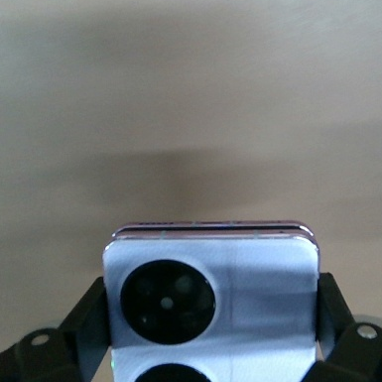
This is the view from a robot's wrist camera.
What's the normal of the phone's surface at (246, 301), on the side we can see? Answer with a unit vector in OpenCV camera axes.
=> (-0.07, 0.25, -0.97)
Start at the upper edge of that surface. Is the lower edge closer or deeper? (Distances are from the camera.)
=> Deeper
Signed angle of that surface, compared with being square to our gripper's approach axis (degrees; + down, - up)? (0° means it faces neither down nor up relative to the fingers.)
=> 1
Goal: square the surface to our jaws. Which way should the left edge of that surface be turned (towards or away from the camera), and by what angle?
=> Turn it 3° away from the camera
